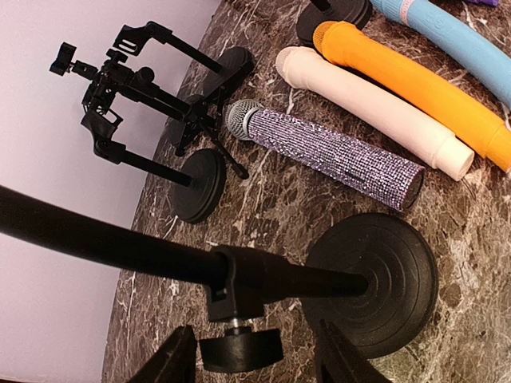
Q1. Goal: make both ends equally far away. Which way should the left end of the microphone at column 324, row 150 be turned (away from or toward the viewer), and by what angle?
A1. turn it toward the viewer by 42 degrees

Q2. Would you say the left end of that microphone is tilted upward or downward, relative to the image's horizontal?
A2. up

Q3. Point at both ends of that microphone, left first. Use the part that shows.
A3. column 228, row 111 and column 417, row 195

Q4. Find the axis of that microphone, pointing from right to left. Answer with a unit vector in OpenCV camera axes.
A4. [-0.58, -0.42, 0.70]

